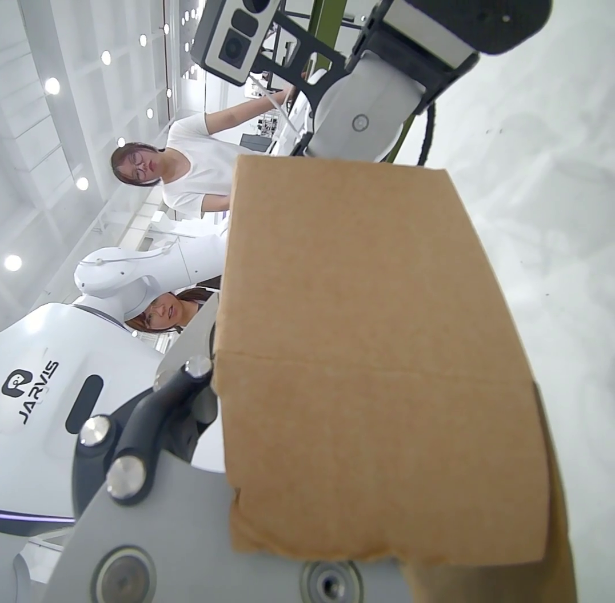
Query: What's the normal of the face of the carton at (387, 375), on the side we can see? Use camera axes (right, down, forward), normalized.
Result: x=0.24, y=-0.46, z=-0.86
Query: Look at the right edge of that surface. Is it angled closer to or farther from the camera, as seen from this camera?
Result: farther from the camera
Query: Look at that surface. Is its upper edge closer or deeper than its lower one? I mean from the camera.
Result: deeper
